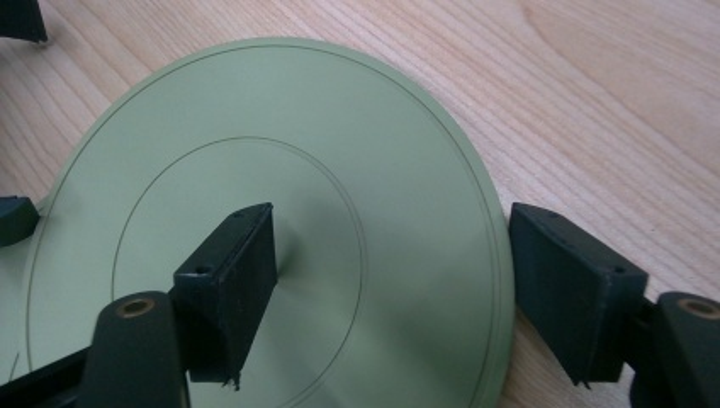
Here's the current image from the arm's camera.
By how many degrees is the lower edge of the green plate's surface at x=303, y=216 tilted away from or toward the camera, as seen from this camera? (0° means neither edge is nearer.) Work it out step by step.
Normal (right, down, forward): [-0.19, -0.21, -0.96]
Result: Toward by 11 degrees.
